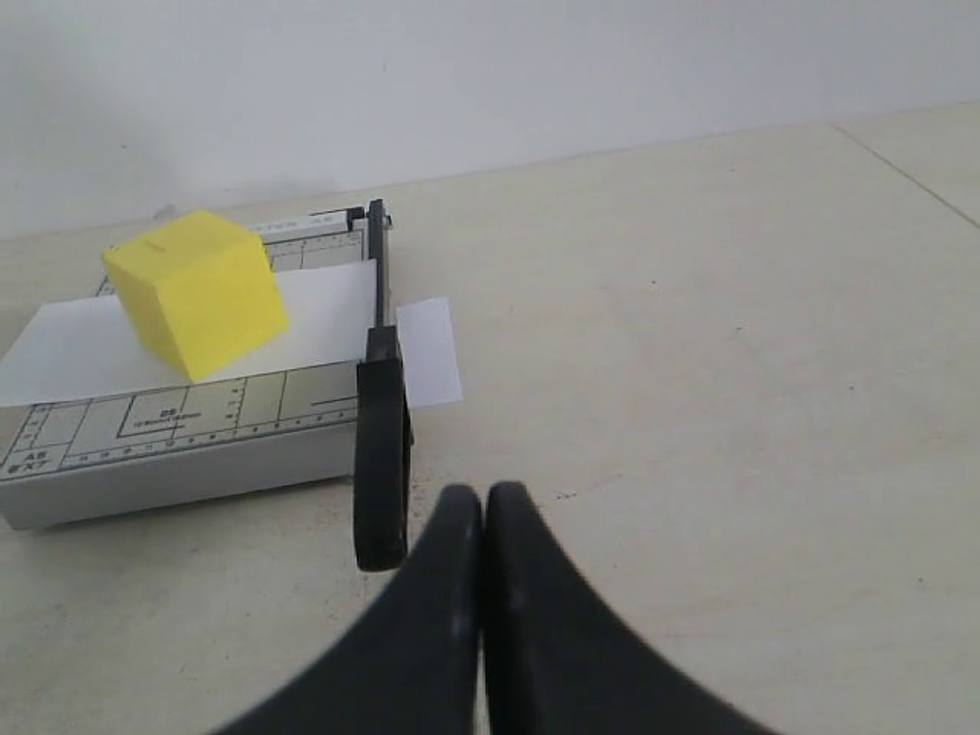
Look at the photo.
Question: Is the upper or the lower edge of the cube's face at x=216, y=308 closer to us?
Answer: upper

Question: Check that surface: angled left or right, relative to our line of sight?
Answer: right

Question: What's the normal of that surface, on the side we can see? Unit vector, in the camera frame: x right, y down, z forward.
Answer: (0.74, 0.36, -0.57)

